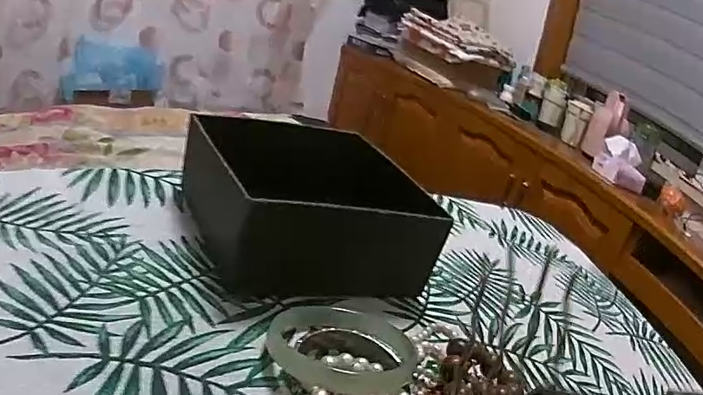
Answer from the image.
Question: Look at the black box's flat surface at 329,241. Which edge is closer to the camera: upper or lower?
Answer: Upper.

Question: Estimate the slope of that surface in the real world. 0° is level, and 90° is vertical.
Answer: 90°.

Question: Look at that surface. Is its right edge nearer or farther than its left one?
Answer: Farther.

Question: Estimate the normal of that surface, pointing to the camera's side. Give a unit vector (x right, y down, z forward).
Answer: x=0.43, y=0.47, z=-0.77

